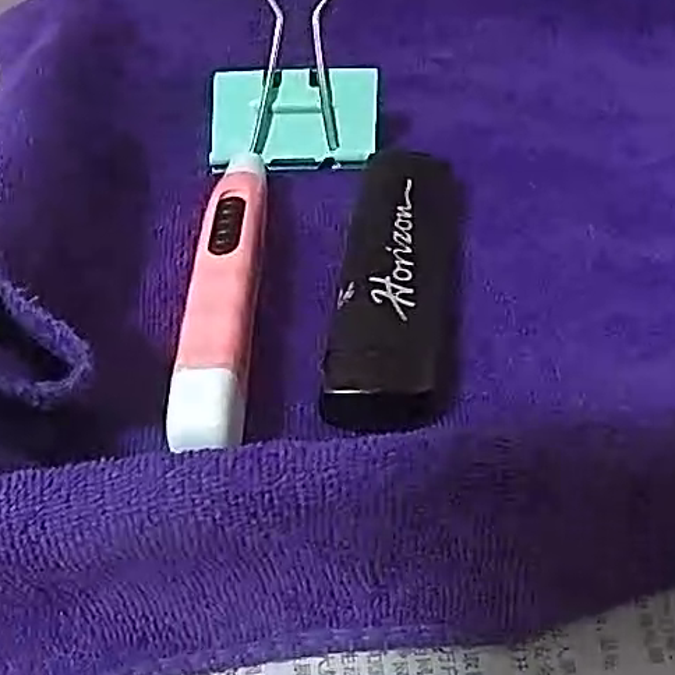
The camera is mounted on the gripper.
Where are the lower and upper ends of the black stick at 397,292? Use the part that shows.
382,432 and 412,153
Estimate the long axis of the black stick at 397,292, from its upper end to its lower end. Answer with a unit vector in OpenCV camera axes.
[-0.11, 0.72, -0.69]
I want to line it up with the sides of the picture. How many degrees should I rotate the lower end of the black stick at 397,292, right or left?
turn it 6 deg right
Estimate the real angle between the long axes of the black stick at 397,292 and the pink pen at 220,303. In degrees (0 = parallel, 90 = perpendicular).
6 deg
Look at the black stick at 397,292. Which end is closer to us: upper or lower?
lower
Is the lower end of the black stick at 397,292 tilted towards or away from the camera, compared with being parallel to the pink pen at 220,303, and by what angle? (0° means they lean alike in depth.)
0 deg
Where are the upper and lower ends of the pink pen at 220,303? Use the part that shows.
245,153 and 200,454
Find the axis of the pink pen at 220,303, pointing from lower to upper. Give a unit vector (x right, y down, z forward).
[0.01, -0.72, 0.69]
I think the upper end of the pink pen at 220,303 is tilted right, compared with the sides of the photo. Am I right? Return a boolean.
true
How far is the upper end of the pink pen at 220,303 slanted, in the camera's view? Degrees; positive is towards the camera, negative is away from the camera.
-48
